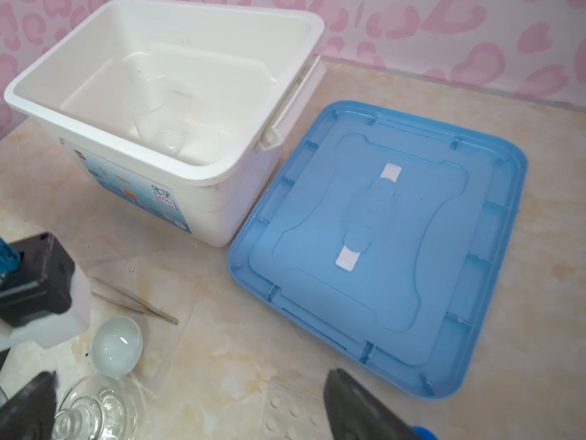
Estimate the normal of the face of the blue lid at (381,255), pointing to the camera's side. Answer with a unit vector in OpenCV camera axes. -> (0.10, -0.53, -0.84)
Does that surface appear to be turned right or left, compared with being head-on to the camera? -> Right.
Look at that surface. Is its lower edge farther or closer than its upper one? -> Closer.
